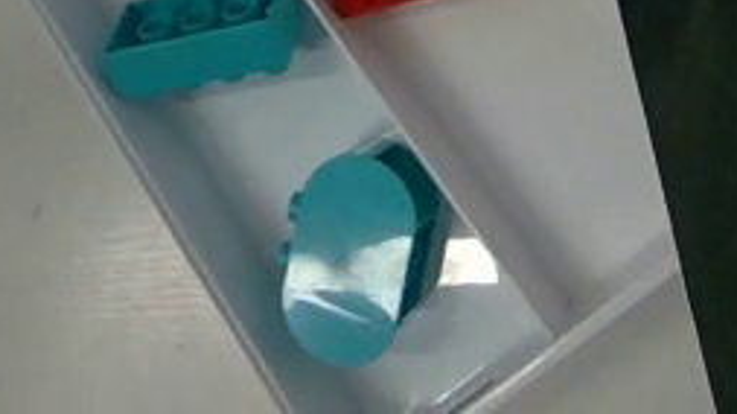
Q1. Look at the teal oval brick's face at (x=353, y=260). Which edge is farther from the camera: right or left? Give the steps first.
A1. Normal (right, down, forward): [-0.30, 0.22, -0.93]
Result: Left

